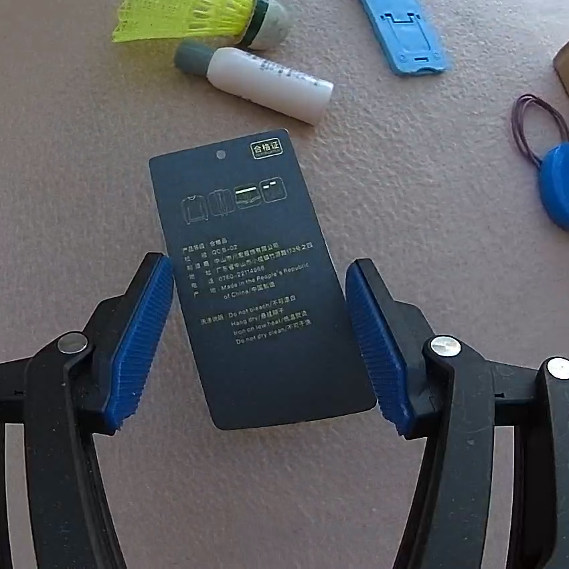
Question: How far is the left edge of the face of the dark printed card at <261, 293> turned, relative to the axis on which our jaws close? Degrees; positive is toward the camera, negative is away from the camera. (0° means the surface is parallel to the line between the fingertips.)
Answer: -2

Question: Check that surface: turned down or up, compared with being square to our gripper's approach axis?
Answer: up

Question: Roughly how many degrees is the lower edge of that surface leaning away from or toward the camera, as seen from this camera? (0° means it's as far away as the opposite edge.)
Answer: 4° toward

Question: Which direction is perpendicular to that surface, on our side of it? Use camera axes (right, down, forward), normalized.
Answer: [0.04, -0.08, -1.00]

